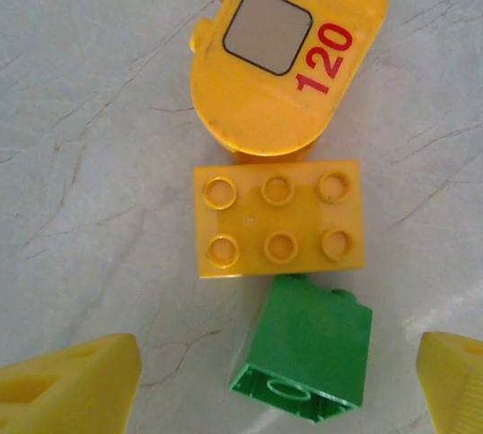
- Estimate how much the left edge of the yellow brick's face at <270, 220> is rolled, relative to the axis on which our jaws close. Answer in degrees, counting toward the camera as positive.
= 2
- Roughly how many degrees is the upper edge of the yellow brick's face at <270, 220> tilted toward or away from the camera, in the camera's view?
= 1° away
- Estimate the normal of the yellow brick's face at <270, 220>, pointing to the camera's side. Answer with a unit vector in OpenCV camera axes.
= x=-0.06, y=-0.03, z=-1.00
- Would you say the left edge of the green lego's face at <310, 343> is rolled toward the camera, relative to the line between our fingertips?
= Yes
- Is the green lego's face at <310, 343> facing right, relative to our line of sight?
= Yes
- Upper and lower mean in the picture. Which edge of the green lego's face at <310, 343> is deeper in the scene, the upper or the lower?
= Upper
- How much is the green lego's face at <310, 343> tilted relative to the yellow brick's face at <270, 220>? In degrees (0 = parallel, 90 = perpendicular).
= 29°
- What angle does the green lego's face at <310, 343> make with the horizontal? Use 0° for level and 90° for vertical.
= 30°
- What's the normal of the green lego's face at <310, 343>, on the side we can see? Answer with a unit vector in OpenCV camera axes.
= x=0.12, y=-0.47, z=-0.87
